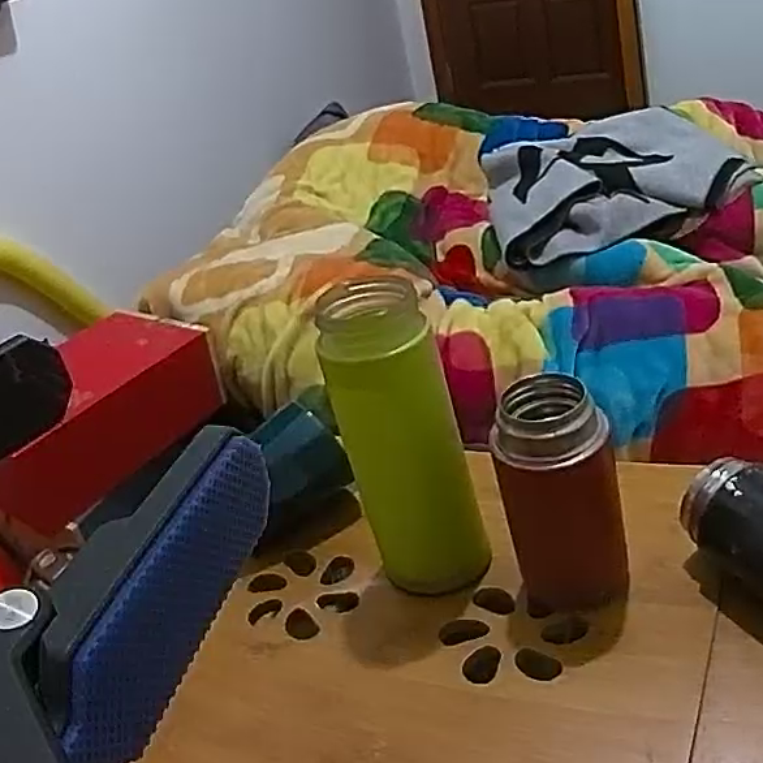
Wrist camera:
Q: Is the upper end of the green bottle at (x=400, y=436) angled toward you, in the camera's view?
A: Yes.
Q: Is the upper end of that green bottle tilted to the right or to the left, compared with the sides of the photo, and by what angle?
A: 15° left.
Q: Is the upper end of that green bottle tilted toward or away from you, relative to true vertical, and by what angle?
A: 4° away.
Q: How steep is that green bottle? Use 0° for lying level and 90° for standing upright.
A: 86°.
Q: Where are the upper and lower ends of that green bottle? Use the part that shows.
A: (x=360, y=278) and (x=446, y=591)
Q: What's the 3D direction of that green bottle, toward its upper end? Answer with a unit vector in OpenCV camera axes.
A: [-0.22, -0.87, -0.45]
